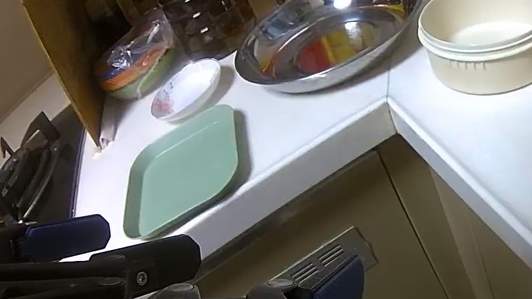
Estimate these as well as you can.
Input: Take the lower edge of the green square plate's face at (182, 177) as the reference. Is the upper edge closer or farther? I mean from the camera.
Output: farther
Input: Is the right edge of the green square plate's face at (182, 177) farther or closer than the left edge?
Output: closer
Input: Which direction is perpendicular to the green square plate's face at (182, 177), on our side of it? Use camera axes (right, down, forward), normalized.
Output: [-0.46, -0.67, -0.58]
